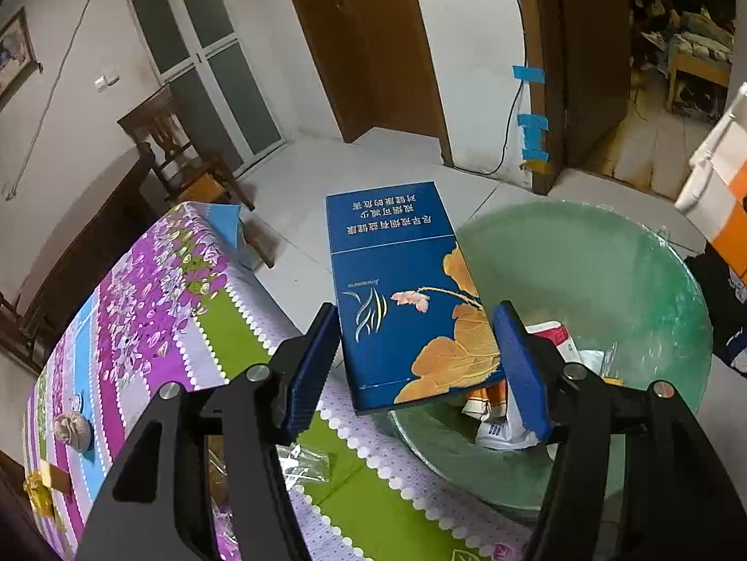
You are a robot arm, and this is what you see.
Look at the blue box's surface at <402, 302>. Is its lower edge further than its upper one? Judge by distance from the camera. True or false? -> False
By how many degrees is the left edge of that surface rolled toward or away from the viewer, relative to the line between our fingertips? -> 1 degree toward the viewer
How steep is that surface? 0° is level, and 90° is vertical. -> 17 degrees
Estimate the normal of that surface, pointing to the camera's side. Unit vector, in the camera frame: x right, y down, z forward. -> (-0.08, -0.50, -0.86)
